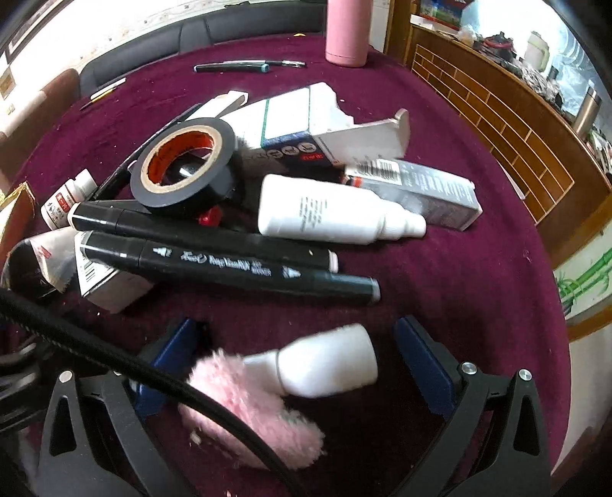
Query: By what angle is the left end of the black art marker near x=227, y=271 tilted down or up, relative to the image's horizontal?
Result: up by 9°
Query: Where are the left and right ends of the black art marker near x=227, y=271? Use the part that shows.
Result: x=79, y=243 and x=380, y=290
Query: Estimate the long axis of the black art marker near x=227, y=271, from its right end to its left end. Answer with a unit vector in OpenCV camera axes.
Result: x=-0.95, y=-0.16, z=-0.28
